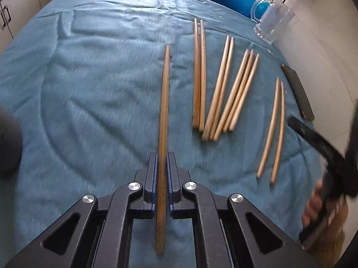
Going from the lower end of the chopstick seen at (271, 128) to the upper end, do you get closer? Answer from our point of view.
No

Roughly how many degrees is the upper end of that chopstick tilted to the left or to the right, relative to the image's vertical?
12 degrees to the right

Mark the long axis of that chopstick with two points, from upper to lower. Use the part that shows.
(278, 77) and (257, 178)

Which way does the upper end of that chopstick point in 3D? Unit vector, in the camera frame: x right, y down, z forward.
[0.55, -0.72, 0.44]

